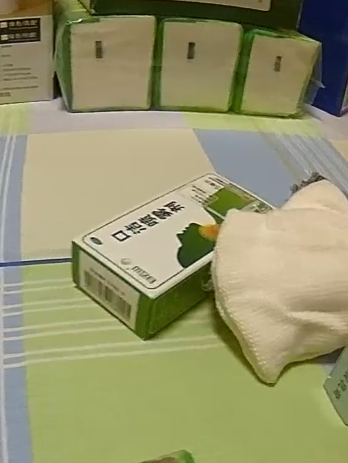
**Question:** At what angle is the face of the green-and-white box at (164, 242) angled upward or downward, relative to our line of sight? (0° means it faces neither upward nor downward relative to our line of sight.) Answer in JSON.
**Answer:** {"direction": "up", "degrees": 51}

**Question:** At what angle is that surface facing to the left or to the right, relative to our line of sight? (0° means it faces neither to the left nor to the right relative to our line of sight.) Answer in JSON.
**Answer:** {"direction": "right", "degrees": 10}

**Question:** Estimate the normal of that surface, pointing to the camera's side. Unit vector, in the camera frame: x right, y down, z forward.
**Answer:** (0.12, -0.78, -0.61)

